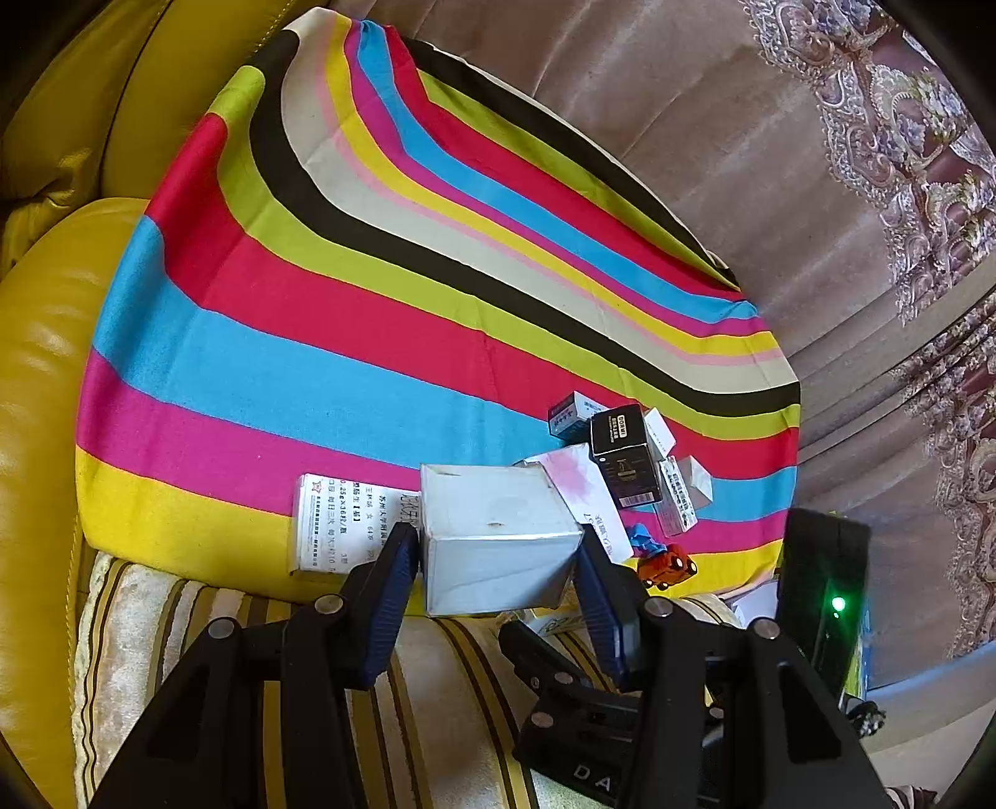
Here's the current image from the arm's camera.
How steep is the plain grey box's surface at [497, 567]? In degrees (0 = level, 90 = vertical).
55 degrees

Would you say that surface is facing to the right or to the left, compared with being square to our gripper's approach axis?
right

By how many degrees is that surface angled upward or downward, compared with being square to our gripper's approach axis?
down by 7 degrees

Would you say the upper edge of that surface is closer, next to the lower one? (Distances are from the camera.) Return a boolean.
true

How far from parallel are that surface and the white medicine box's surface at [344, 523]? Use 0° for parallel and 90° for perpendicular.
55 degrees

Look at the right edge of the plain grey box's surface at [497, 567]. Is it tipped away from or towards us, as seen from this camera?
away

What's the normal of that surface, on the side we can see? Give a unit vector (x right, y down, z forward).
(0.16, 0.32, -0.93)

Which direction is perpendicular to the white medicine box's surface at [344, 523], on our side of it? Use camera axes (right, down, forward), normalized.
(0.56, -0.48, -0.68)

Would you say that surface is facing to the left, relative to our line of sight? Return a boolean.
false

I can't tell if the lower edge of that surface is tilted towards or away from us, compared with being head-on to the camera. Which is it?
towards

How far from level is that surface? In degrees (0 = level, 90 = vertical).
0 degrees

